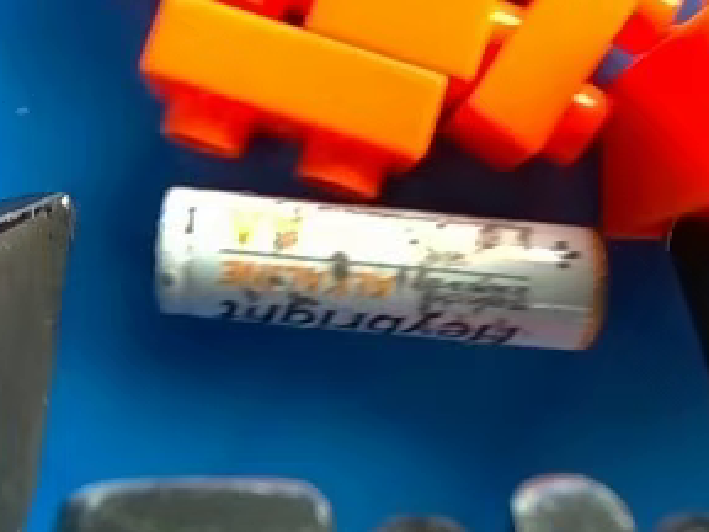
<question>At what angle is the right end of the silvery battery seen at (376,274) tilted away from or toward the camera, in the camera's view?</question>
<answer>away by 10 deg</answer>
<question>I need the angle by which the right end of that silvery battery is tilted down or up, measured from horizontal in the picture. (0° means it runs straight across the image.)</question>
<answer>down by 5 deg</answer>
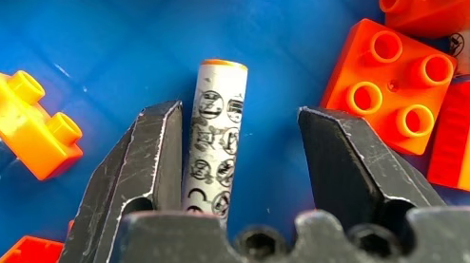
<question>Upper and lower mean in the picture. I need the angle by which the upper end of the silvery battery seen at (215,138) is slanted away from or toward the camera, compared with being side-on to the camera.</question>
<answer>toward by 2 deg</answer>
